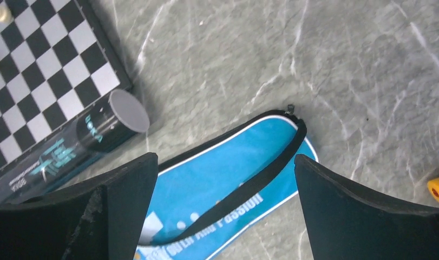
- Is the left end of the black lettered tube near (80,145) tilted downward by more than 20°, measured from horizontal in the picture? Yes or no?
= Yes
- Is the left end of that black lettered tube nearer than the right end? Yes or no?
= No
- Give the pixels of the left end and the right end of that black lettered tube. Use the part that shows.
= (0,203) and (139,102)
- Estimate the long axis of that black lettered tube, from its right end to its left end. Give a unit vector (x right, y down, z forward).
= [-0.82, 0.52, 0.24]
